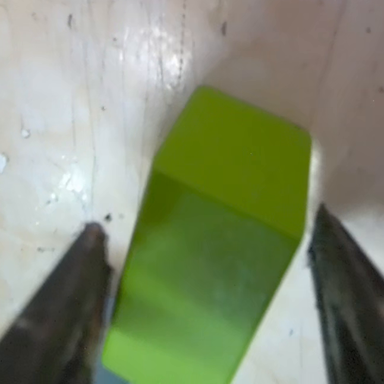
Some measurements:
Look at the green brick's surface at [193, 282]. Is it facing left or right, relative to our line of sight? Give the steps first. Normal (right, down, forward): (-0.29, 0.60, -0.75)
Result: left
